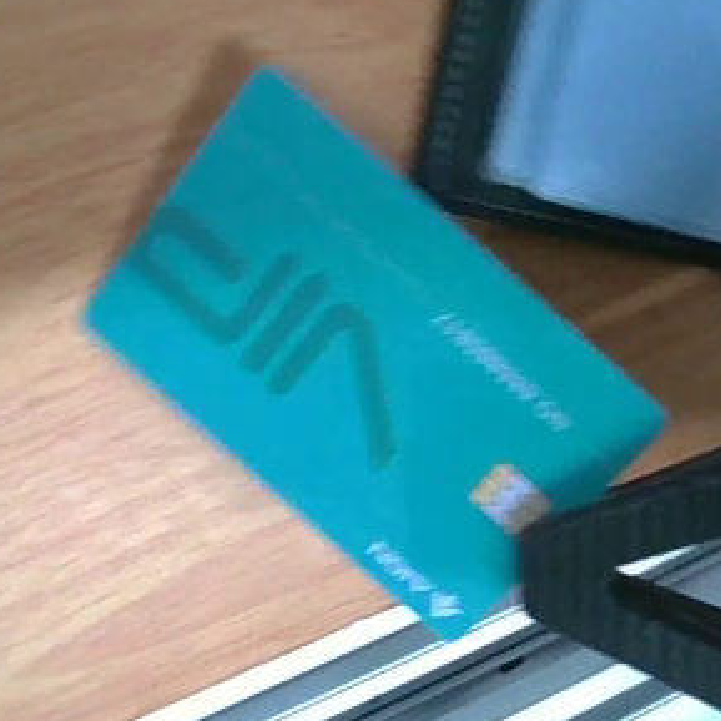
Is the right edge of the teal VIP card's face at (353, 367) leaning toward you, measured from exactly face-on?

Yes.

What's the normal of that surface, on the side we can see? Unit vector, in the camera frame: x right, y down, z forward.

(-0.19, 0.10, -0.98)

